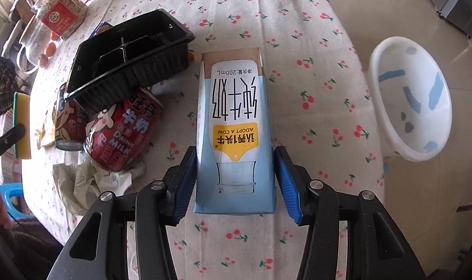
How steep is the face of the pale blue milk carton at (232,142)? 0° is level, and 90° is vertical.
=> 3°
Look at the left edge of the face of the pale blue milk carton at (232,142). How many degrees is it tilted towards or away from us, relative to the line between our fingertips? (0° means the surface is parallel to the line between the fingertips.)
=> away by 6°
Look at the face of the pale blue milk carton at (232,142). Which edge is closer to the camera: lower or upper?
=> lower
